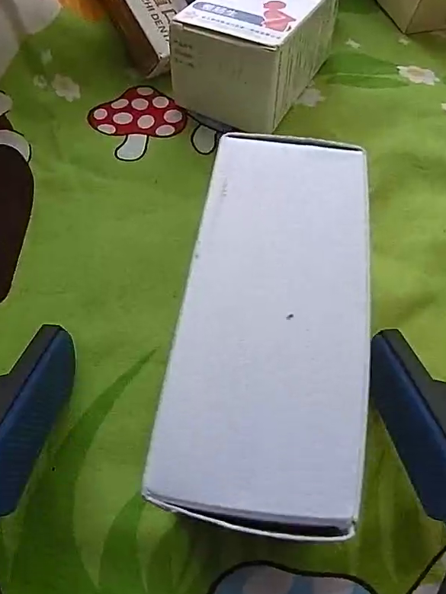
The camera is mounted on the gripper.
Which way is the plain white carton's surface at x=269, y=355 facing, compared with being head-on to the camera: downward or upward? Upward
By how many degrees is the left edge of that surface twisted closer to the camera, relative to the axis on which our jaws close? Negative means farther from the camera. -2
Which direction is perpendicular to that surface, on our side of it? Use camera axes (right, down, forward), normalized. (-0.01, -0.44, -0.90)
